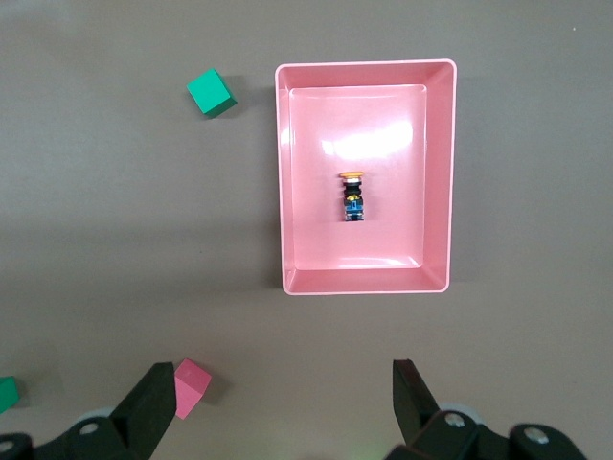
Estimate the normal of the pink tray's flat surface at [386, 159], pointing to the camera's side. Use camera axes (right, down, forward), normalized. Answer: x=-0.04, y=0.17, z=-0.98
